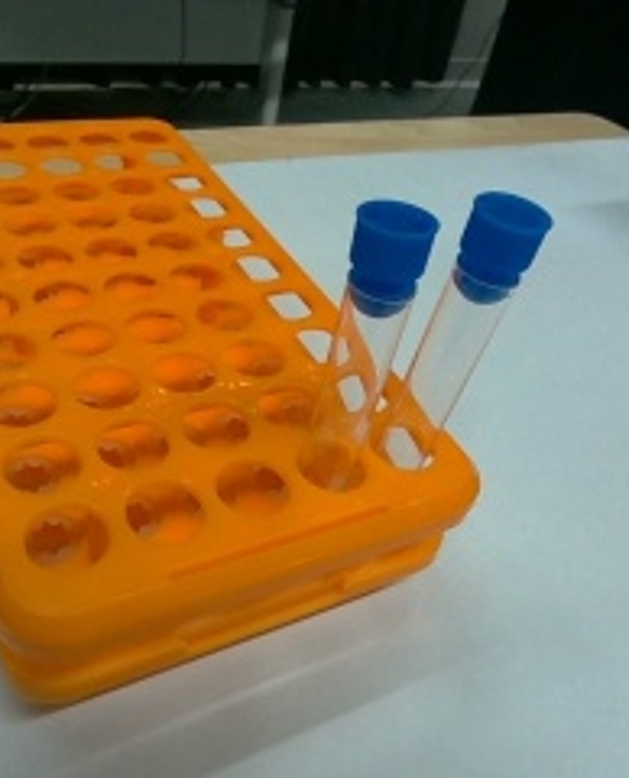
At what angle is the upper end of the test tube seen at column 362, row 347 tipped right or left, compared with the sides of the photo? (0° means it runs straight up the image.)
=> 16 deg right
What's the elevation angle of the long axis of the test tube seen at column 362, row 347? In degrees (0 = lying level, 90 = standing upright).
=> 87 deg
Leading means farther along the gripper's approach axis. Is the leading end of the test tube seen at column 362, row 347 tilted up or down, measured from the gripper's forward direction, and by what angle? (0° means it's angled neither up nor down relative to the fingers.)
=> 63 deg down
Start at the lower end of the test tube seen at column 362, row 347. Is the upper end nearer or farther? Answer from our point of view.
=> Nearer
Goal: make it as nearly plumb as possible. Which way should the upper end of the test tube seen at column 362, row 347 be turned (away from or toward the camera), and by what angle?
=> Turn it 3 deg away from the camera
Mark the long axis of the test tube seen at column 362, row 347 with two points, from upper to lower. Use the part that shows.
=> column 403, row 203 and column 321, row 487
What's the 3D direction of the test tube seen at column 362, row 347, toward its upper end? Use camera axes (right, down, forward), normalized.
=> (0.17, -0.71, -0.68)
